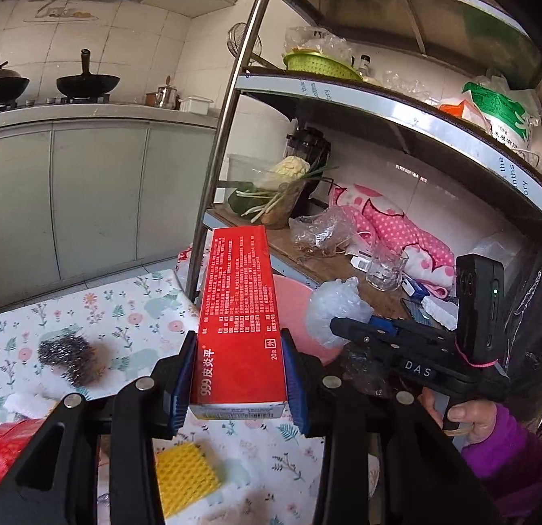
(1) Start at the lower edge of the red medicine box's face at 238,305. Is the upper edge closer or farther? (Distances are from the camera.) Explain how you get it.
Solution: Normal (right, down, forward): x=-0.03, y=-0.78, z=-0.62
Result: farther
